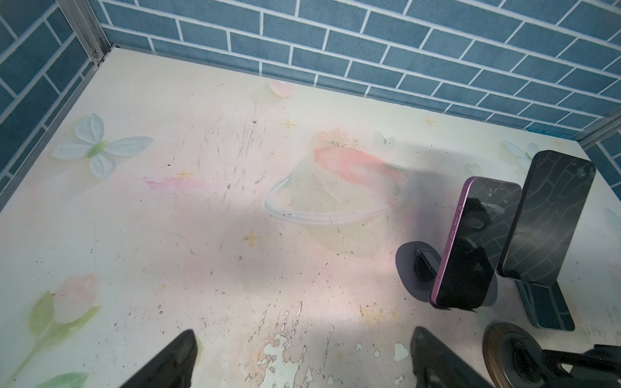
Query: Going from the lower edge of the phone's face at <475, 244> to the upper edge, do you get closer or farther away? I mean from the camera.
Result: closer
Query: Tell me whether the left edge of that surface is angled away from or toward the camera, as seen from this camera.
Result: toward
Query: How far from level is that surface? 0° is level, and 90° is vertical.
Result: 40 degrees
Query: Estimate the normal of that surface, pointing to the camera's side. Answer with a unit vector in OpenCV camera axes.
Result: x=0.17, y=0.14, z=-0.97
